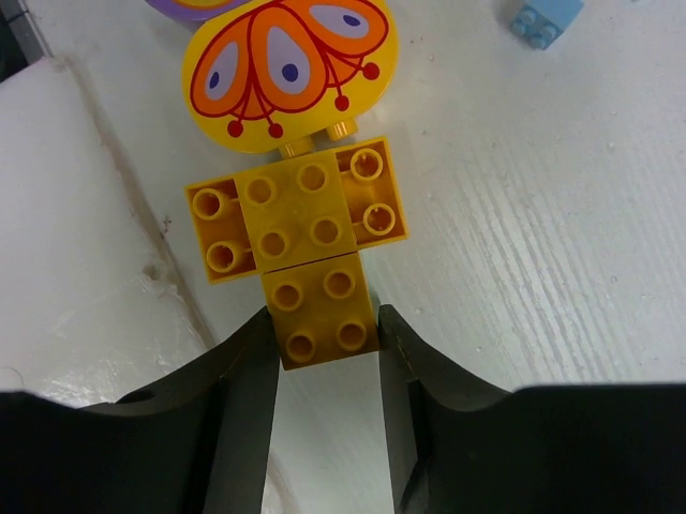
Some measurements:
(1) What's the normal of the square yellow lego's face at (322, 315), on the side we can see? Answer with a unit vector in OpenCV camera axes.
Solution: [-0.03, 0.13, -0.99]
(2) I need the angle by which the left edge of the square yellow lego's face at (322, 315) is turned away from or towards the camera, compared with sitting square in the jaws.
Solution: away by 1°
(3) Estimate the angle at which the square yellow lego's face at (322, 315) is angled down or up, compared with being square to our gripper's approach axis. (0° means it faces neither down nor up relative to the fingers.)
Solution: up by 42°
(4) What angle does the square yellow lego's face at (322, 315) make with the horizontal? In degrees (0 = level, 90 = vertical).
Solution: 3°
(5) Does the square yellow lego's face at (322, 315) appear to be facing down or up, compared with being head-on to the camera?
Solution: down
